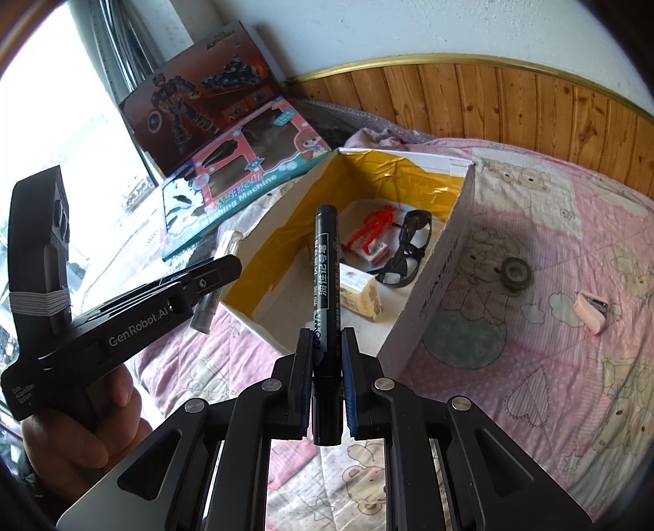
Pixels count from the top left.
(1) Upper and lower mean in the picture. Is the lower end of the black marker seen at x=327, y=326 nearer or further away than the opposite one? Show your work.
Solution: Ends: lower x=326, y=446; upper x=327, y=204
Axis, upper to lower (right, down, forward): (0.00, 0.86, -0.50)
Result: Nearer
